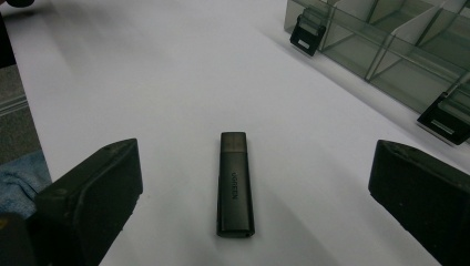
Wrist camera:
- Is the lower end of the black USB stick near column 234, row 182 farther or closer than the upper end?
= closer
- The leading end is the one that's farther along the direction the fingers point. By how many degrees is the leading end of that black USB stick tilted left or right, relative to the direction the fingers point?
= left by 3 degrees
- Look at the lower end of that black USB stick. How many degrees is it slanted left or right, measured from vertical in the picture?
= right by 3 degrees
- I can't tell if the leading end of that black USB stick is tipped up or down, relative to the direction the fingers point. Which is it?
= up
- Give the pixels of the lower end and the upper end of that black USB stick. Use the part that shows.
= column 236, row 237 and column 231, row 132
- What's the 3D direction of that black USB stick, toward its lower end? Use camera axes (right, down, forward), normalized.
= x=0.04, y=0.79, z=-0.61
